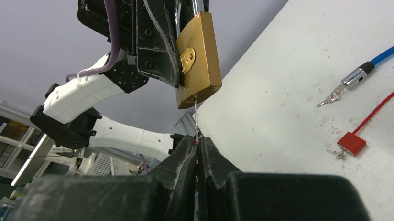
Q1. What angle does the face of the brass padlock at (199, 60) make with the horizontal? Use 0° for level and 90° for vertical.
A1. 29 degrees.

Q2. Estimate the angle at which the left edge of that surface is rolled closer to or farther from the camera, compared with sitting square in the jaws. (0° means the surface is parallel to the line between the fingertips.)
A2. Farther from the camera by 56 degrees.

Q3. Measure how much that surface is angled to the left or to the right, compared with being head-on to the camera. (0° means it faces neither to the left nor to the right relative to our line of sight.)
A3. To the left by 57 degrees.

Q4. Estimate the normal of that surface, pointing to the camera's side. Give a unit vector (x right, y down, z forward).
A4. [-0.84, 0.01, -0.54]

